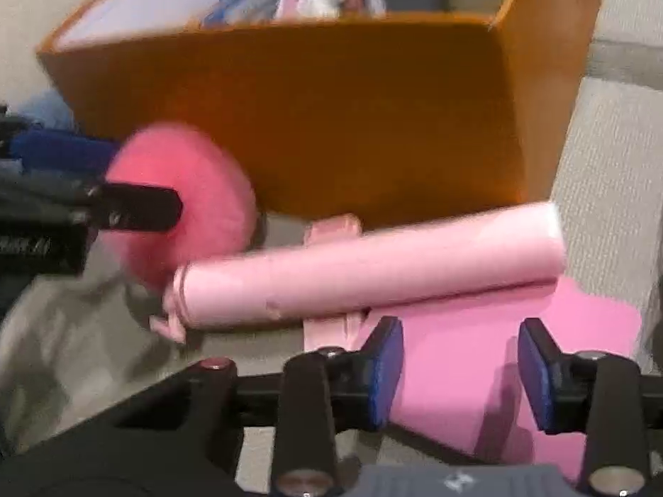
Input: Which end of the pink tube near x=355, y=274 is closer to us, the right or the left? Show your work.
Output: Ends: right x=562, y=237; left x=149, y=305
Axis, left to right (right, down, forward): (0.92, -0.17, -0.35)
Result: the right end
